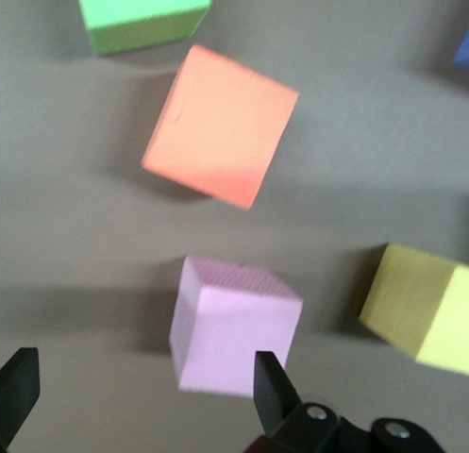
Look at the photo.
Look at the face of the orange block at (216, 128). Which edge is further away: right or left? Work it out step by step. Normal (right, down, forward): [0.27, 0.19, -0.94]
Result: Right
